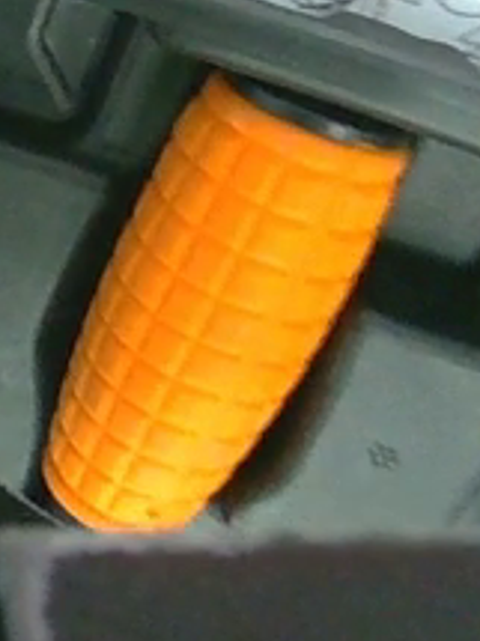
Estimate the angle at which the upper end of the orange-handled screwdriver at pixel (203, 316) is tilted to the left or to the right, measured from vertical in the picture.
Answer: 25° to the right
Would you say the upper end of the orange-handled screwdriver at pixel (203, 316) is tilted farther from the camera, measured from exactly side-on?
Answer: no
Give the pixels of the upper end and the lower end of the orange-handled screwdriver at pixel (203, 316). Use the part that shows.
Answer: (304, 95) and (103, 533)
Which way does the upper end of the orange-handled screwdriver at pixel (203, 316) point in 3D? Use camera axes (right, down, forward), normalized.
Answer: (0.38, -0.83, -0.41)
